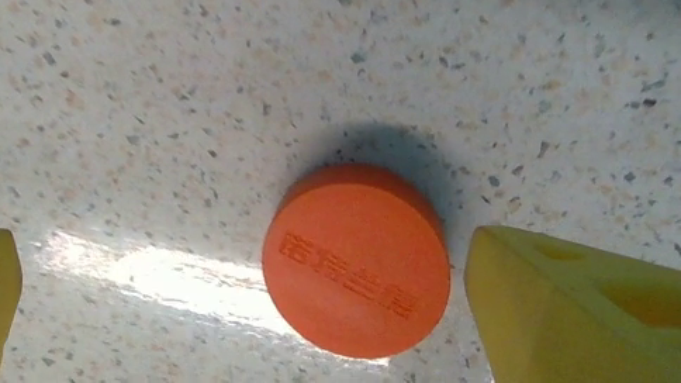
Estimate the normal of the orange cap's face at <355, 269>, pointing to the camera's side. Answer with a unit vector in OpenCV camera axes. [-0.07, 0.31, -0.95]
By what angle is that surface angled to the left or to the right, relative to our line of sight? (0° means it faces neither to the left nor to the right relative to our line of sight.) 4 degrees left.
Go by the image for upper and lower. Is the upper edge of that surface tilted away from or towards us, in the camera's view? Towards.
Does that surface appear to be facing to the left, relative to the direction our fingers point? Yes.
